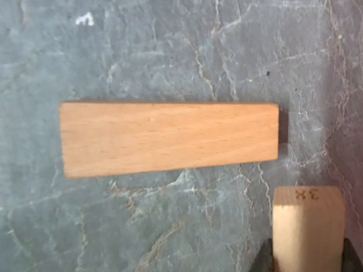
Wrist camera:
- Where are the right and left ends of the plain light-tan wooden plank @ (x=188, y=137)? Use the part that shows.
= (x=279, y=133) and (x=59, y=142)
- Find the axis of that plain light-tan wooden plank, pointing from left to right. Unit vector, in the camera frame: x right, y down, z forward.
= x=1.00, y=-0.03, z=-0.05
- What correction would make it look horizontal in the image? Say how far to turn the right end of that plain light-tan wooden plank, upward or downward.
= Turn it downward by 2 degrees.
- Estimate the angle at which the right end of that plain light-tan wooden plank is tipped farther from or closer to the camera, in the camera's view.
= Closer to the camera by 2 degrees.
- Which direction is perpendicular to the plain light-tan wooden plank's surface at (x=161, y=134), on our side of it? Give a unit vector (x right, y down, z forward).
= x=-0.04, y=0.15, z=-0.99
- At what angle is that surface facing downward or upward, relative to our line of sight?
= Downward by 8 degrees.
